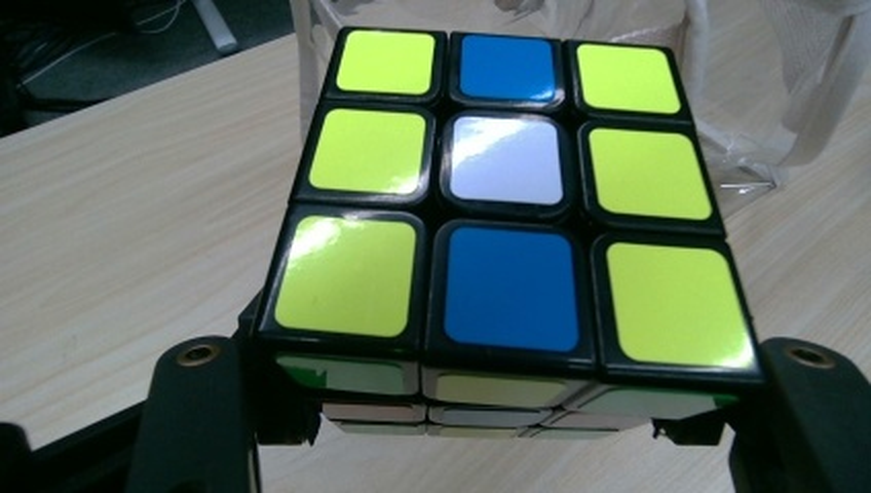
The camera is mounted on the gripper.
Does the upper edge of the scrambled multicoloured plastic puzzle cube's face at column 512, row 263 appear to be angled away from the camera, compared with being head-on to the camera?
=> Yes
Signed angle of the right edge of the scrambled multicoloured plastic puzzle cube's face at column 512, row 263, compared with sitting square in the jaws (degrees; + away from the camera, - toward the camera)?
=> 0
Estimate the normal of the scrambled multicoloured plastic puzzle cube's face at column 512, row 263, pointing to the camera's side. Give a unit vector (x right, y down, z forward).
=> (0.00, -0.47, -0.88)
